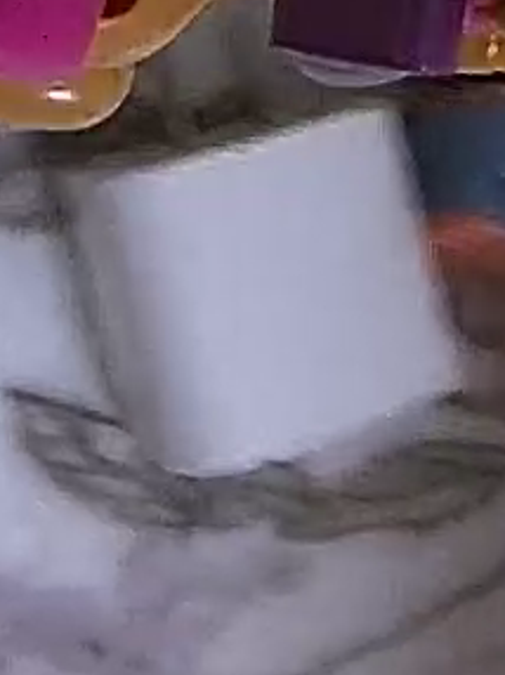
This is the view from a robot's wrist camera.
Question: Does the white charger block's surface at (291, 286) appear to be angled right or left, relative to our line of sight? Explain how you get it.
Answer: Normal (right, down, forward): x=0.36, y=0.16, z=-0.92
Result: Right.

